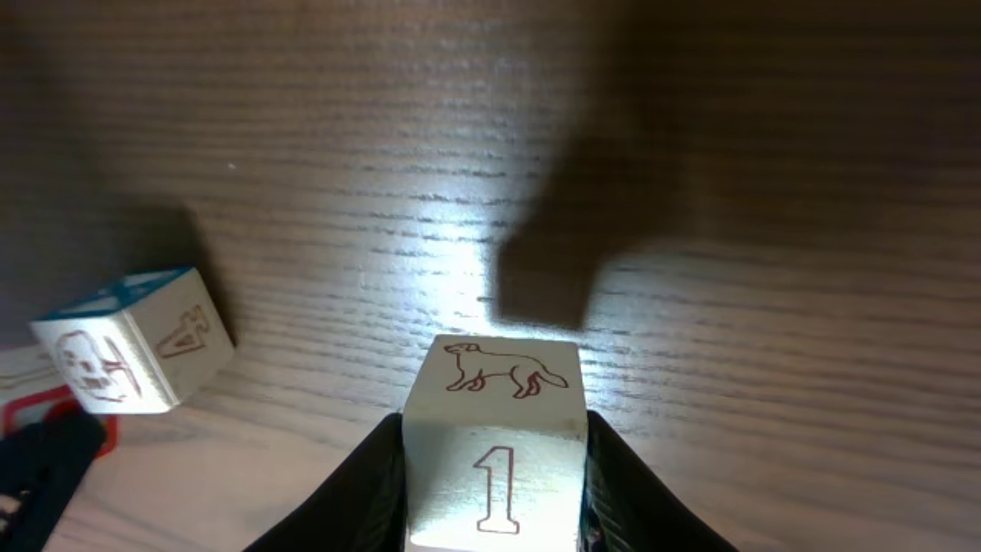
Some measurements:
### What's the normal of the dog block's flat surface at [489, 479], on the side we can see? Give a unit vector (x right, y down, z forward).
x=-0.09, y=0.31, z=-0.95

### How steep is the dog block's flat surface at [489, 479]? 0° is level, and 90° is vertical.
11°

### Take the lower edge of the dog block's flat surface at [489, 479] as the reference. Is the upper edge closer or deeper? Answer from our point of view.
closer

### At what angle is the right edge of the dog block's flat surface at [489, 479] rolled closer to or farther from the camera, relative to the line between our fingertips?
5° closer to the camera

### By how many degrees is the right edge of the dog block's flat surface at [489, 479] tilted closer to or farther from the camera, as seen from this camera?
7° closer to the camera

